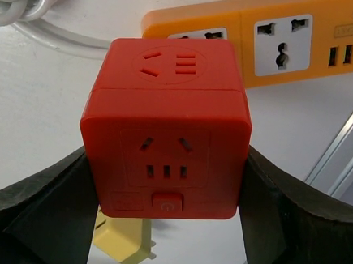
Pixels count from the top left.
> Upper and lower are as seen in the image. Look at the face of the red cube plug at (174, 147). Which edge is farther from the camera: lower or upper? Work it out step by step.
Normal (right, down, forward): (-0.02, 0.61, -0.79)
Result: The lower edge.
